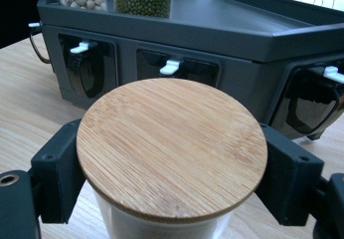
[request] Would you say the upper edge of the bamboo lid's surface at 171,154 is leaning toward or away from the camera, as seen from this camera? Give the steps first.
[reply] Normal (right, down, forward): [0.07, -0.72, -0.69]
Result: away
